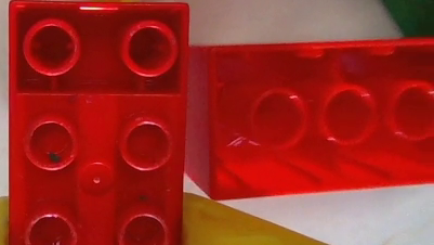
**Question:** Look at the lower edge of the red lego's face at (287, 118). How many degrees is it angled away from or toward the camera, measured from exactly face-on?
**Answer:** 8 degrees away from the camera

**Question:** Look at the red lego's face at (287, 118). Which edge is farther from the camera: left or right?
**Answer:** The right edge

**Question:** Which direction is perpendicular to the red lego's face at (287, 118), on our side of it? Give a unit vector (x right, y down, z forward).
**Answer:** [0.39, 0.13, -0.91]

